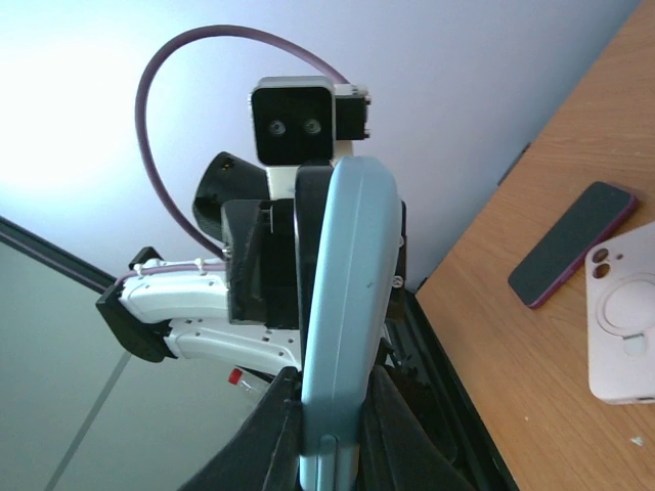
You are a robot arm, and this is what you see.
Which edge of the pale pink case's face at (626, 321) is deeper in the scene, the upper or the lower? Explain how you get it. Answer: Normal (right, down, forward): x=-0.84, y=-0.51, z=-0.18
Result: upper
